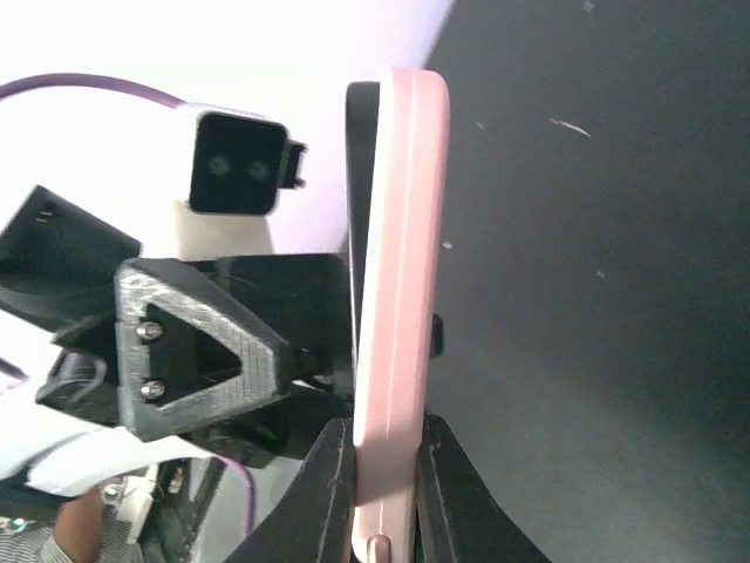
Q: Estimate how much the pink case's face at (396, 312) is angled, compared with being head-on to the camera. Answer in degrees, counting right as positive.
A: 5
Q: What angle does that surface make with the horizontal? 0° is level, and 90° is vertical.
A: 68°
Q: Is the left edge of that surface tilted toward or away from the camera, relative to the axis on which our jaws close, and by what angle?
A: Toward by 3°
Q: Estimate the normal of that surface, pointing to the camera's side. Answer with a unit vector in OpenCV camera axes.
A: x=0.03, y=0.02, z=-1.00
